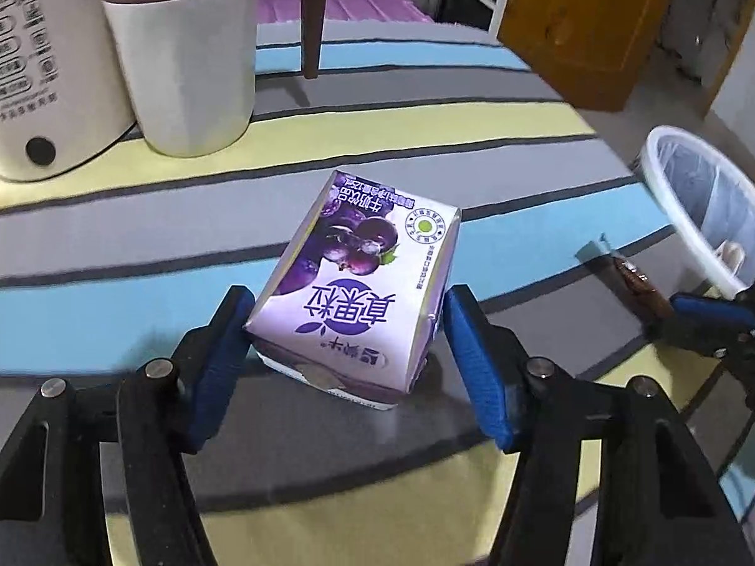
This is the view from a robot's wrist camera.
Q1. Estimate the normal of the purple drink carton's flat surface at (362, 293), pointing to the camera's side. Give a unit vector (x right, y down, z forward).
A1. x=0.15, y=-0.45, z=-0.88

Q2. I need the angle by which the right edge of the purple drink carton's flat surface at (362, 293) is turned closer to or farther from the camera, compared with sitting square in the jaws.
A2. Farther by 5 deg.

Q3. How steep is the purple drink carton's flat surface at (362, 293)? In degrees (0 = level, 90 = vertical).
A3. 3 deg.

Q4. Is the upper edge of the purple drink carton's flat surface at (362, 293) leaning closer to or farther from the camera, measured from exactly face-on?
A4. Farther.

